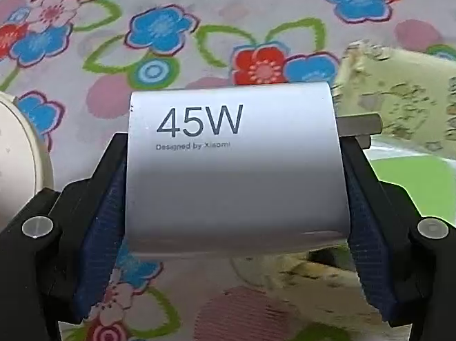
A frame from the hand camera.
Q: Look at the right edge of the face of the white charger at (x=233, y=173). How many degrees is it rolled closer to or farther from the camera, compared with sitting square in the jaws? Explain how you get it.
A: Normal (right, down, forward): x=-0.04, y=-0.24, z=-0.97
Line between the fingertips: x=1.00, y=0.00, z=-0.01
Result: closer by 2°
